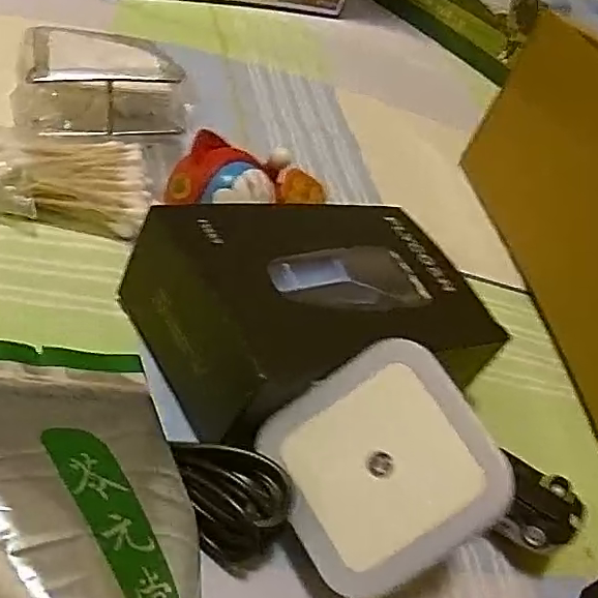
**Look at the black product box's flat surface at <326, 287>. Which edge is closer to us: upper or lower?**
the lower edge

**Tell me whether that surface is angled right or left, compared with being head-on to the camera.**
right

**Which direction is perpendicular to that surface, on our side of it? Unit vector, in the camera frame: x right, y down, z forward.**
(0.42, -0.69, -0.60)

